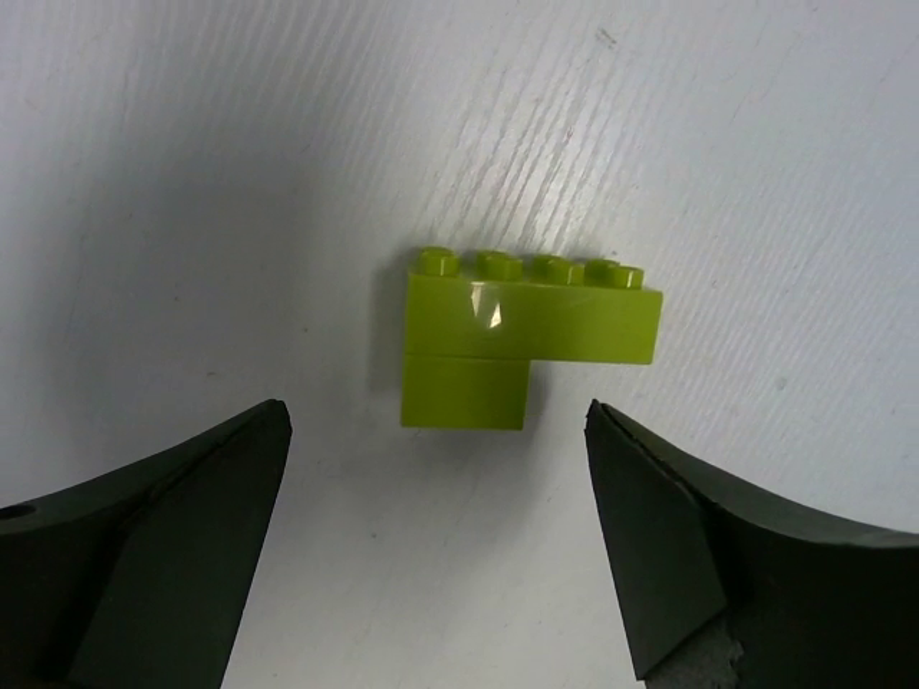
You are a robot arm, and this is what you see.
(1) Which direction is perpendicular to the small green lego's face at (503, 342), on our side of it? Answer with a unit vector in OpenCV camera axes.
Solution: [0.10, 0.26, -0.96]
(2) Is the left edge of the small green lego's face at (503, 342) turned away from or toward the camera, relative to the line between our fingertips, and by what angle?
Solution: 6 degrees toward
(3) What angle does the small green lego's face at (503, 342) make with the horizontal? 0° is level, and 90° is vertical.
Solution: 0 degrees
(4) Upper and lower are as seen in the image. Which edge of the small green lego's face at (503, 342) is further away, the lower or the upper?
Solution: lower
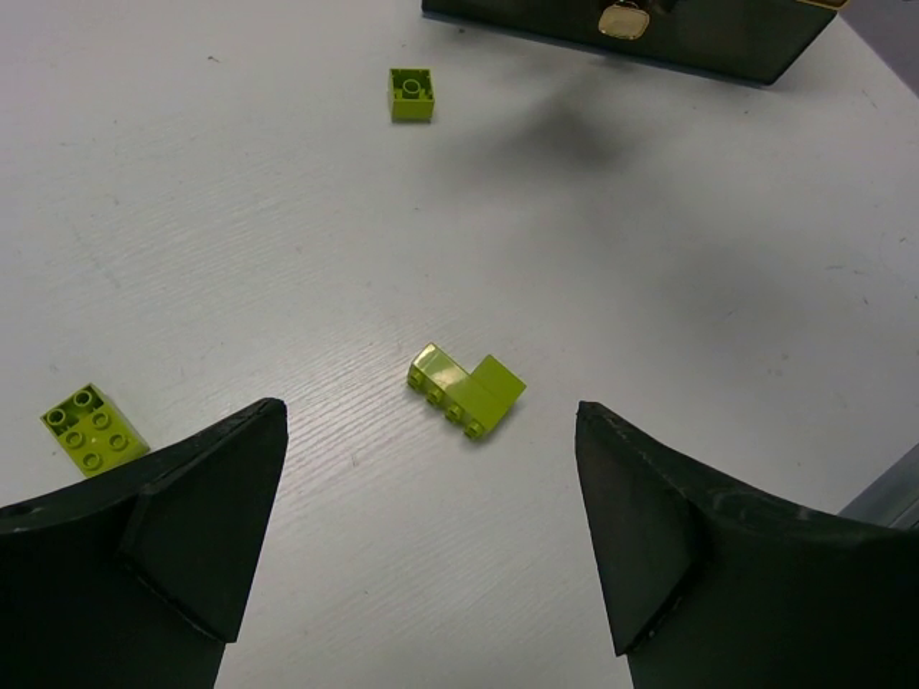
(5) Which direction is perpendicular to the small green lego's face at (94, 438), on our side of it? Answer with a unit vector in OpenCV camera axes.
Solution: [0.18, -0.36, -0.91]
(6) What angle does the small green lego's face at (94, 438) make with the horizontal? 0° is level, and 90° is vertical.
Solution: 2 degrees
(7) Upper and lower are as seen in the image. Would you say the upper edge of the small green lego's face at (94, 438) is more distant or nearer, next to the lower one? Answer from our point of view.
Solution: more distant
